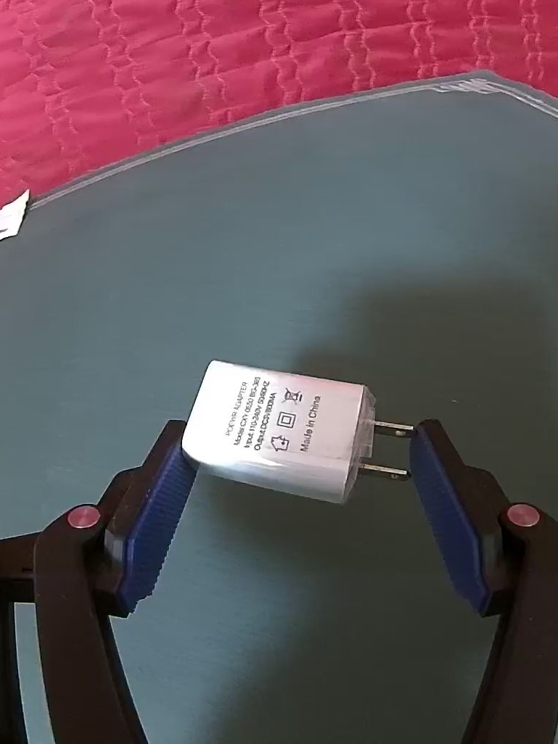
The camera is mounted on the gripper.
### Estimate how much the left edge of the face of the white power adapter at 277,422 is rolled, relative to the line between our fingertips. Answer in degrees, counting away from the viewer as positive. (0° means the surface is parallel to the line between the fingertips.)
4

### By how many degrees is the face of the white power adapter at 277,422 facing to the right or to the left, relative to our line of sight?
Left by 7°.

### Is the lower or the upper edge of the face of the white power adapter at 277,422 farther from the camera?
Upper.

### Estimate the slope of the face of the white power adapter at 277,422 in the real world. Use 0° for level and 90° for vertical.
17°.

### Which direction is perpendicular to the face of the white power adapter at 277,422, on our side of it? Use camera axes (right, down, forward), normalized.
x=-0.11, y=-0.43, z=-0.90

